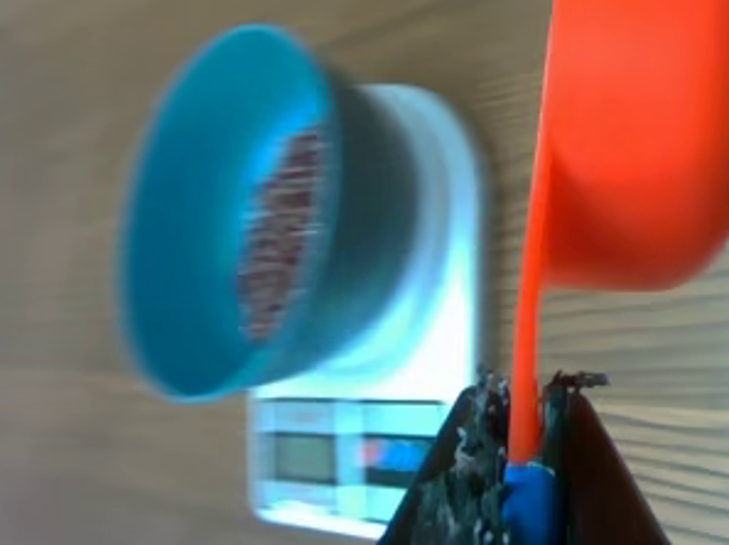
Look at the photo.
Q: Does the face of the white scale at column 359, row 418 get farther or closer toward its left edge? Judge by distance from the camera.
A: farther
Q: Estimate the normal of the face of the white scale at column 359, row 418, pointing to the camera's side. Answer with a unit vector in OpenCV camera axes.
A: x=-0.76, y=-0.02, z=-0.65
